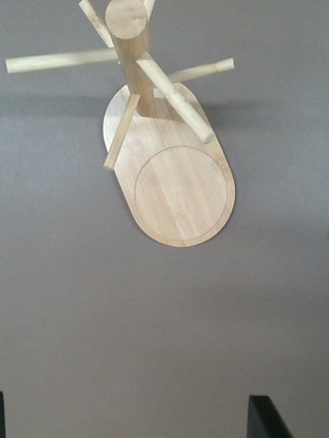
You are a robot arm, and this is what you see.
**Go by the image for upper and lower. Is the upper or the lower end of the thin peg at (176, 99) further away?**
upper

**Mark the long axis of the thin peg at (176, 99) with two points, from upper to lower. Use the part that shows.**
(140, 57) and (211, 140)

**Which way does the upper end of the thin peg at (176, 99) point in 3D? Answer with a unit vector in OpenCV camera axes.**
x=-0.59, y=-0.76, z=0.26

